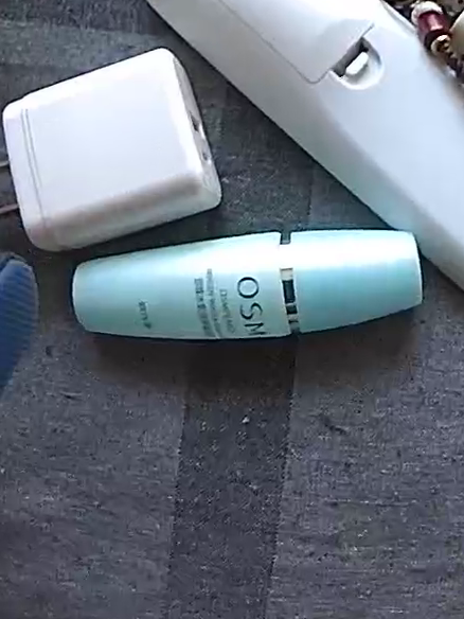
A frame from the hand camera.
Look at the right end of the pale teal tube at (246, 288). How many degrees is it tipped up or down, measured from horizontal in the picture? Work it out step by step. Ends: right (420, 266); left (72, 300)
Result: Up by 6 deg.
